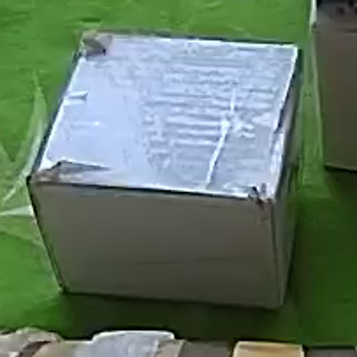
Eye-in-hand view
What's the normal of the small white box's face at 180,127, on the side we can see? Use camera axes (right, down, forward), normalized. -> [-0.11, -0.64, -0.76]
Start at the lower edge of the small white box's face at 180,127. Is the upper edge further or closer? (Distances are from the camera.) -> Further.
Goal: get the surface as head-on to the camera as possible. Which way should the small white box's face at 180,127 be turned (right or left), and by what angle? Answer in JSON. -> {"turn": "right", "degrees": 8}
